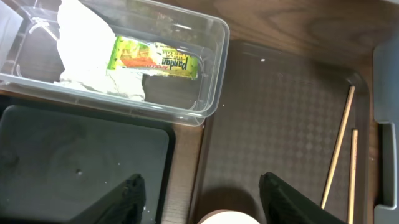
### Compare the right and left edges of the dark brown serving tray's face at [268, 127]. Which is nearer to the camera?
The left edge

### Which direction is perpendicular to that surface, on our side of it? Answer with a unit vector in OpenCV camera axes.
x=0.13, y=-0.17, z=-0.98

